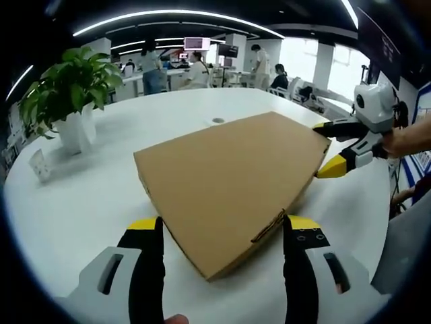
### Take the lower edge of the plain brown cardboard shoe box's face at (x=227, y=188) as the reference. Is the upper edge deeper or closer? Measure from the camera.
deeper

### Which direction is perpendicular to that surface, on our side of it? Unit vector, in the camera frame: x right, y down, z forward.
x=0.05, y=-0.76, z=-0.65

